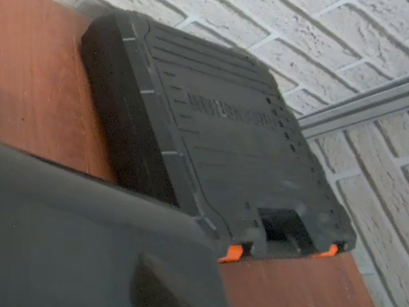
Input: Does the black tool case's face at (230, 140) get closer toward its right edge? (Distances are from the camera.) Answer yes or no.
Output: no
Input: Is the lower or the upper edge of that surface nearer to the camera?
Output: the lower edge
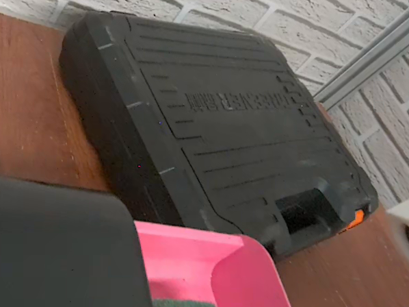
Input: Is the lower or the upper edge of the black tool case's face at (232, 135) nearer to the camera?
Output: the lower edge
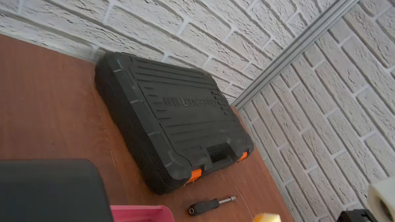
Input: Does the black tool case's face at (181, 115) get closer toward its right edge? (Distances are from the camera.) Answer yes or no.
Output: no
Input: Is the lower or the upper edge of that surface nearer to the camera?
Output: the lower edge
